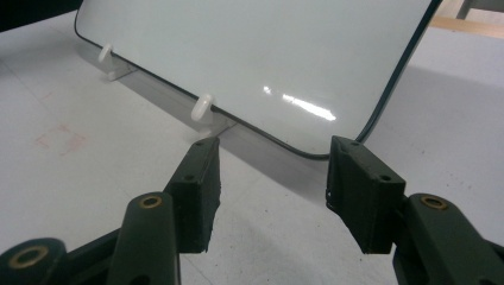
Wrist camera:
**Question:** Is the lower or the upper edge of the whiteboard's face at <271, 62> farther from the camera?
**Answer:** upper

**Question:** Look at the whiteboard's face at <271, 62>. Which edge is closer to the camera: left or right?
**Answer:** right

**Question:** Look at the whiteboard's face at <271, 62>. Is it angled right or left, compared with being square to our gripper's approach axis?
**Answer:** left

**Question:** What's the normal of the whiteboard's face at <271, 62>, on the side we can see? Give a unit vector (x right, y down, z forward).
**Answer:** (-0.49, -0.14, -0.86)

